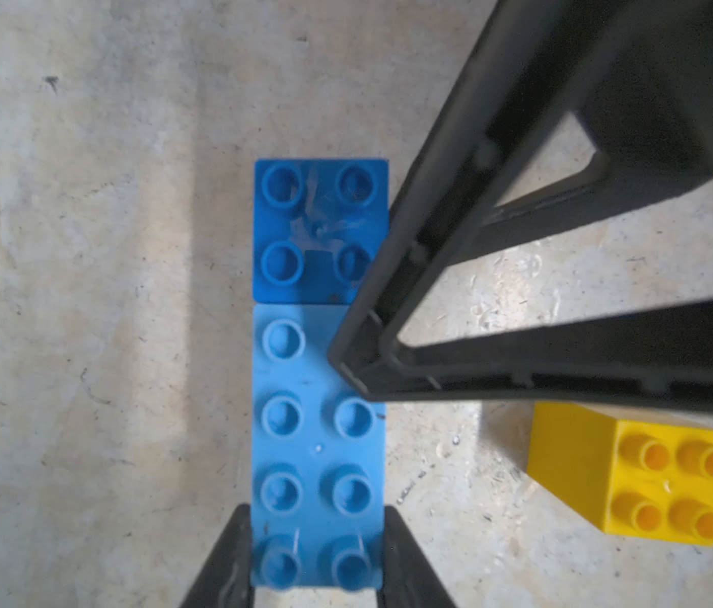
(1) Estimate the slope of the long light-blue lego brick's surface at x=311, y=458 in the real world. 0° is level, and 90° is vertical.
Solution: 3°
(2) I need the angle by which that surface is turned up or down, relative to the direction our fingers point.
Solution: 26° up
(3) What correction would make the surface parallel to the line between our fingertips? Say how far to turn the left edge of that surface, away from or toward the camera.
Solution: turn it 4° toward the camera
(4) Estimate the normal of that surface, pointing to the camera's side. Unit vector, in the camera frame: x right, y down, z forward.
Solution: (0.07, -0.03, -1.00)
